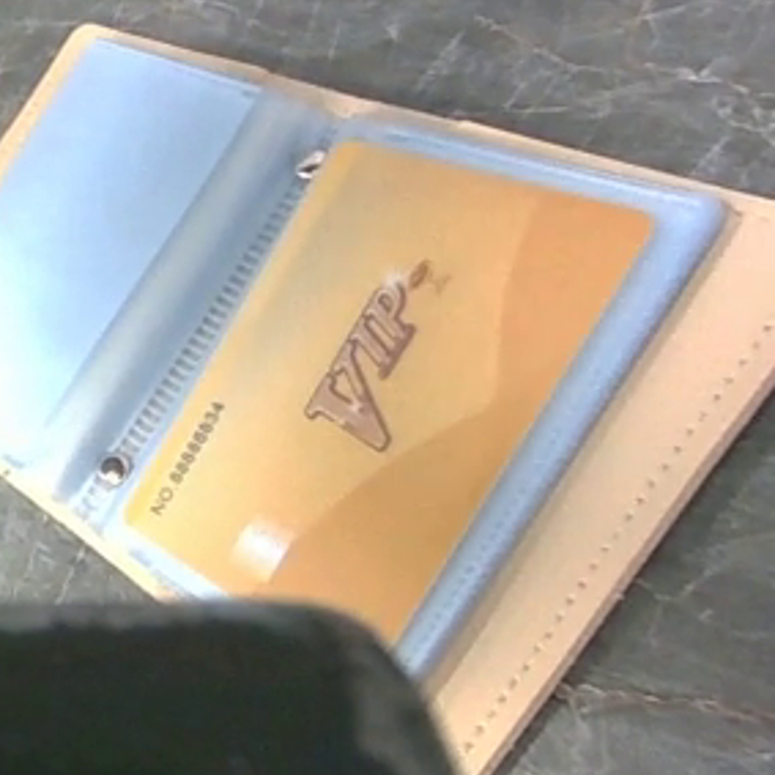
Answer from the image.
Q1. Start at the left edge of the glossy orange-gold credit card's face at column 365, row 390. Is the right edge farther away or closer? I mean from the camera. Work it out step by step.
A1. Normal (right, down, forward): [-0.42, -0.28, -0.86]
Result: closer

